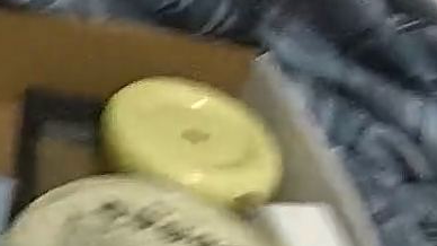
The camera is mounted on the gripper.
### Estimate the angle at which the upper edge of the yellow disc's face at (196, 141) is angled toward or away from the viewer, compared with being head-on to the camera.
49 degrees away

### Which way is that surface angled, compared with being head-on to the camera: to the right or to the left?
Right

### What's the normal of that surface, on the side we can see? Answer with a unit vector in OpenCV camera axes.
[0.34, -0.73, -0.59]

